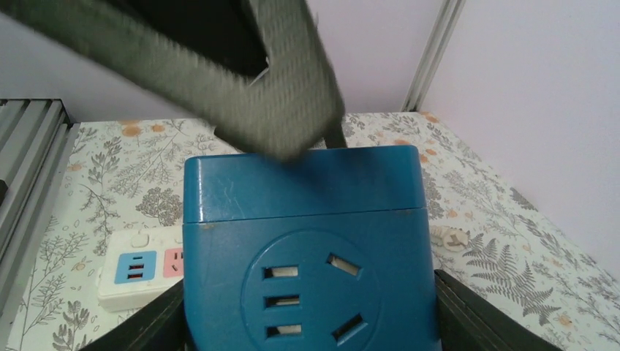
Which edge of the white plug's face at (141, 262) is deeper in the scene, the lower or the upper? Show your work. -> Normal (right, down, forward): (0.16, -0.74, -0.66)
Result: Upper.
